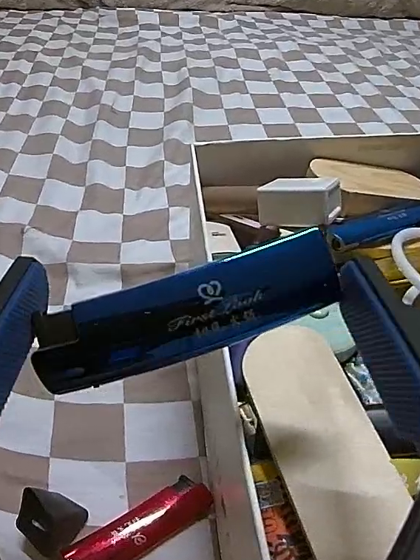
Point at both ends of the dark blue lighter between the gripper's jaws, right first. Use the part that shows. (x=335, y=258) and (x=31, y=362)
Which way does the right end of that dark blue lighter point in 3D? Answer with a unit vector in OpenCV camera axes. (0.94, -0.34, 0.08)
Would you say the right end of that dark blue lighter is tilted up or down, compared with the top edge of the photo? up
